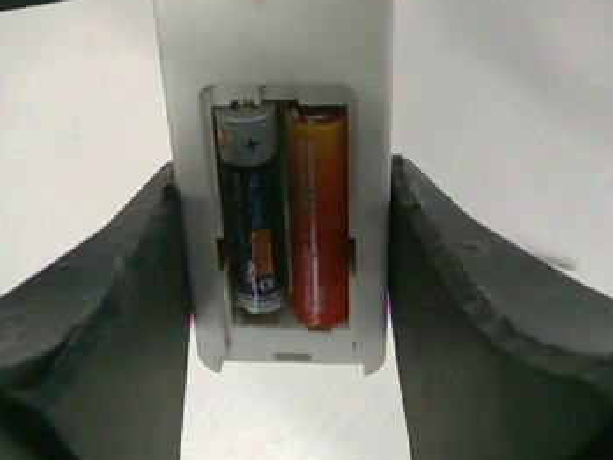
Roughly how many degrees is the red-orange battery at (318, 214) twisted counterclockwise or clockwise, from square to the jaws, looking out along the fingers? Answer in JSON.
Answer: {"direction": "CCW", "degrees": 3}
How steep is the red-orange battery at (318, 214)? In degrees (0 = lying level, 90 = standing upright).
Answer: 25 deg
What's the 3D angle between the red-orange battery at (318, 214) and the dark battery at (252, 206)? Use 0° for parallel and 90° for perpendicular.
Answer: 1 deg
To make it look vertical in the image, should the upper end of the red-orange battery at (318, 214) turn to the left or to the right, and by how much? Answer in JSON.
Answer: {"turn": "right", "degrees": 2}
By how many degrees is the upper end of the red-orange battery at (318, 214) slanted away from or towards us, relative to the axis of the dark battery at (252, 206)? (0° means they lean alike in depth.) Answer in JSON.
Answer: {"direction": "none", "degrees": 0}
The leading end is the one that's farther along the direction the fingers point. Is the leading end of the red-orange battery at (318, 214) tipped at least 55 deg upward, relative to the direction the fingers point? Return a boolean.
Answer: True
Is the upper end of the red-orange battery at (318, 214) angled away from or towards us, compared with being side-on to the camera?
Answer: Towards
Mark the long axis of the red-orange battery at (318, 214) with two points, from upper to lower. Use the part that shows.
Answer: (314, 106) and (322, 328)
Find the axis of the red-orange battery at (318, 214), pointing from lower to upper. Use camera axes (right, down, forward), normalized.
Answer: [-0.04, -0.79, -0.62]
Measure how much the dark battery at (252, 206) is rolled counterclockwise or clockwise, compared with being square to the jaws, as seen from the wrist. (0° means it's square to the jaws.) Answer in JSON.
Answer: {"direction": "CCW", "degrees": 2}
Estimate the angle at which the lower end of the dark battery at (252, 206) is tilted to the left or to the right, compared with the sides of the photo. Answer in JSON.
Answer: {"direction": "right", "degrees": 4}
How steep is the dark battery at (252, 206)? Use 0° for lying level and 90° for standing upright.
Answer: 25 deg
